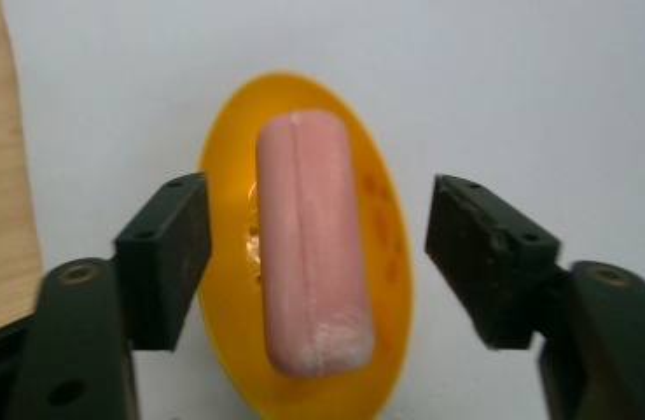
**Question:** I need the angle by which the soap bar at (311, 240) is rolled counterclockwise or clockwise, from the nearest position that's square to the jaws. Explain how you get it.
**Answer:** Ends: upper (296, 111); lower (326, 375)
Axis, lower to upper (right, down, forward): (-0.12, -0.94, 0.33)
Fingers: (-0.07, -0.30, 0.95)
Result: 7 degrees CCW

